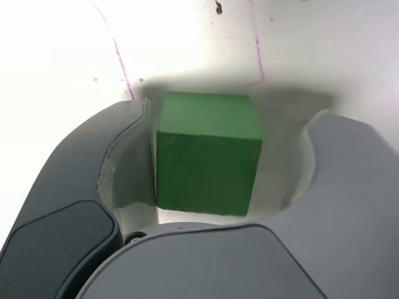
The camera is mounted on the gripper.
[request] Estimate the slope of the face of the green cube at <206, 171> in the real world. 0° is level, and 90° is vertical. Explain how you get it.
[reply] Normal (right, down, forward): x=0.05, y=0.47, z=-0.88
Up: x=0.00, y=0.56, z=-0.83
Result: 6 degrees
